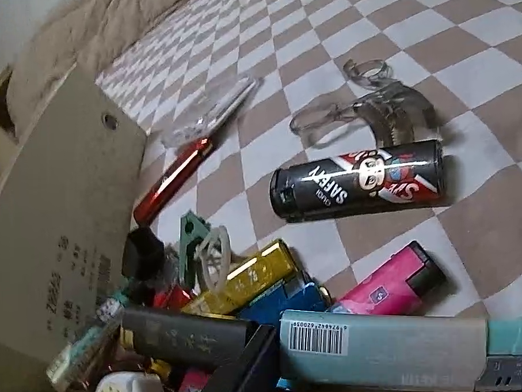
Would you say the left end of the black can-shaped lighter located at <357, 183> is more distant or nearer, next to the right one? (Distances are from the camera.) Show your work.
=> Ends: left <270, 198>; right <445, 171>
Axis, right to left (right, down, forward): (-0.77, 0.14, 0.62)
Result: more distant
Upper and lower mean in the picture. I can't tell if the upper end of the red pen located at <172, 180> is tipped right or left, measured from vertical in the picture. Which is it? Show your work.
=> Ends: upper <209, 138>; lower <137, 224>
Result: right
